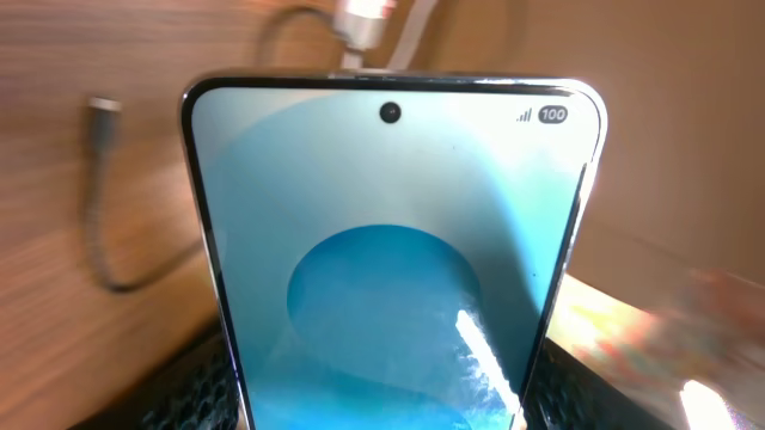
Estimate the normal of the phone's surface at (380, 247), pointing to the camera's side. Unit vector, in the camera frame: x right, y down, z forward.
x=-0.02, y=0.40, z=-0.92
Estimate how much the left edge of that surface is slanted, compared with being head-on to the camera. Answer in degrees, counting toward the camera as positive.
-1
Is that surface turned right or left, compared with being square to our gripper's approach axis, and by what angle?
left by 1 degree
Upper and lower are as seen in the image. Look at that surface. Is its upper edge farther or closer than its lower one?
closer
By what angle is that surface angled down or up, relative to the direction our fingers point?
up by 2 degrees
